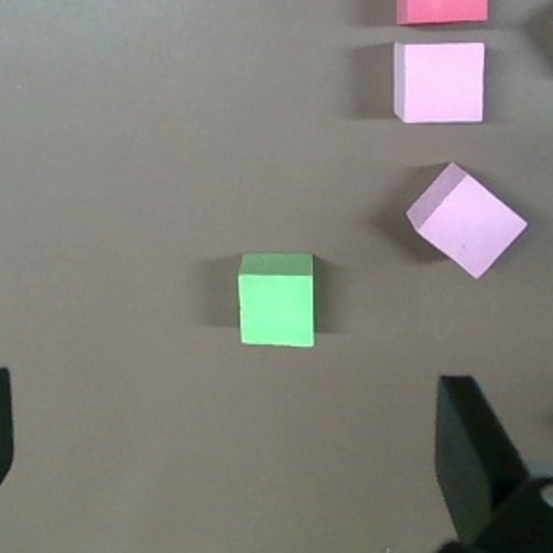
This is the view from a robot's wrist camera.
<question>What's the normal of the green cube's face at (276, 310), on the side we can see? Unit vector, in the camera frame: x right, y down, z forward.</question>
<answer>(-0.04, 0.33, -0.94)</answer>
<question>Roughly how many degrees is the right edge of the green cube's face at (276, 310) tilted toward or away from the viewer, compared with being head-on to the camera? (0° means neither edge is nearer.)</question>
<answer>2 deg toward the viewer.</answer>
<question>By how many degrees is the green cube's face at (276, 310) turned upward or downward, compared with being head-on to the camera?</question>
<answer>22 deg downward.</answer>
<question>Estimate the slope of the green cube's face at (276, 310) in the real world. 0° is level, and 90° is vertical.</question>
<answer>1 deg.</answer>
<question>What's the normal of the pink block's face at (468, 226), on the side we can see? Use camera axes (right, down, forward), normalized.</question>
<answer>(-0.03, 0.32, -0.95)</answer>
